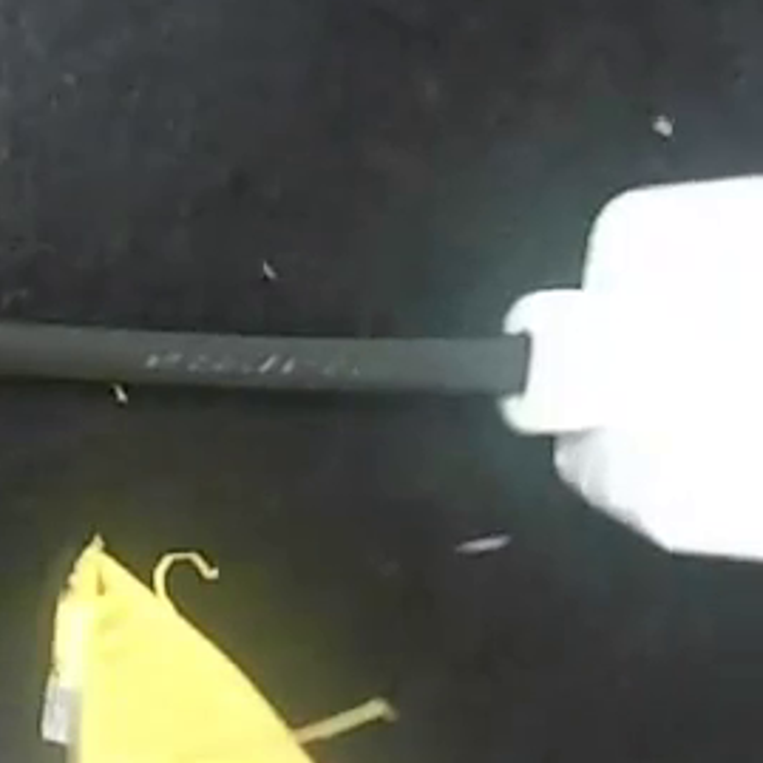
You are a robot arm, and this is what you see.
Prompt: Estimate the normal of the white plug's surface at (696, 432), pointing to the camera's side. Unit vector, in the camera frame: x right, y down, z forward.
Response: [-0.60, -0.06, -0.79]

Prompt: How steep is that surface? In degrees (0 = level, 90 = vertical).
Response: 62°.

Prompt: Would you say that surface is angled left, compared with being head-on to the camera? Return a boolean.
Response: True

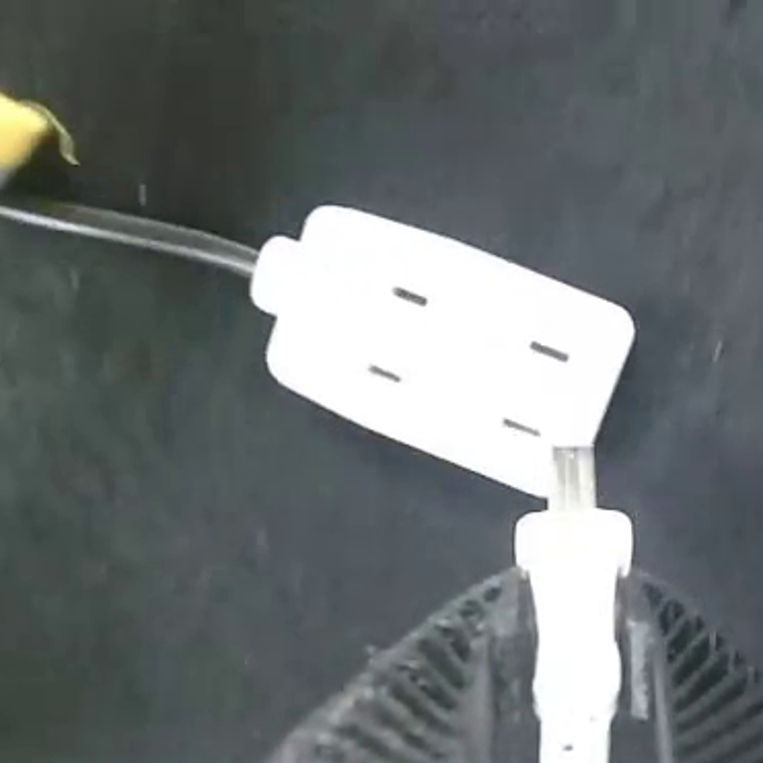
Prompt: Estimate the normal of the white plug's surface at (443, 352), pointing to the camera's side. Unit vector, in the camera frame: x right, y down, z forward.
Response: [-0.27, 0.15, -0.95]

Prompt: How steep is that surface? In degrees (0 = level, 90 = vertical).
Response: 2°.

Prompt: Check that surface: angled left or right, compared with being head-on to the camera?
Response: Left.

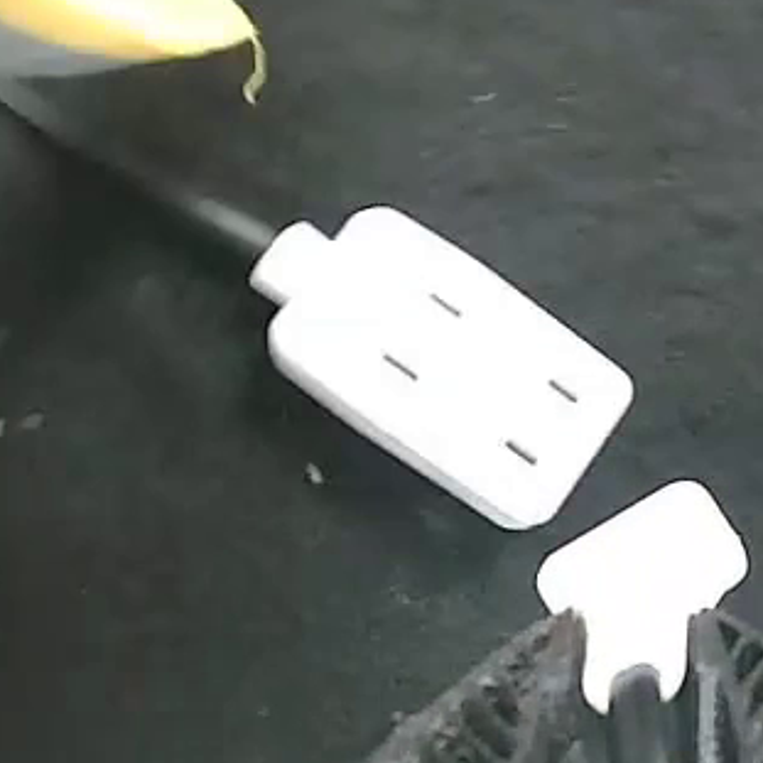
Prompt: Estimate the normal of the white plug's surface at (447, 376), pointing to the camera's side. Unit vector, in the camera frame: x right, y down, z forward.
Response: [0.04, -0.18, -0.98]

